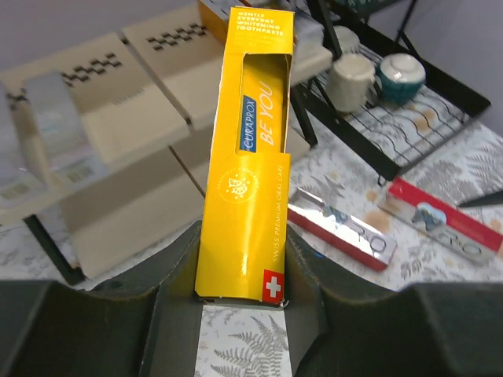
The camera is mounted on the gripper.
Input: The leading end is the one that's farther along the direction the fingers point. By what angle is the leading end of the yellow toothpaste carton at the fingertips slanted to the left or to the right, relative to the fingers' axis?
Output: 4 degrees right.
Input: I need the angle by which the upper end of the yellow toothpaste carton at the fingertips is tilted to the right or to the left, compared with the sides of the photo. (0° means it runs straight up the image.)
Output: 5 degrees right.
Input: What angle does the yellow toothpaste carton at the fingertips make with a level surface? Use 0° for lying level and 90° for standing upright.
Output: 4 degrees.
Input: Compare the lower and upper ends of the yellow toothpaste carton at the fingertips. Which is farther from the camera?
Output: Upper.
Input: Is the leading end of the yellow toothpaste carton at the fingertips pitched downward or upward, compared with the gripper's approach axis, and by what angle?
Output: 13 degrees up.
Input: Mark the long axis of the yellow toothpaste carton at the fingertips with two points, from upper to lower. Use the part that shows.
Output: [263, 8] and [237, 300]
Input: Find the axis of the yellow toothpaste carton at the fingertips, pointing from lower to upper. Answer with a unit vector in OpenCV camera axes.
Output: (0.07, -0.89, 0.46)
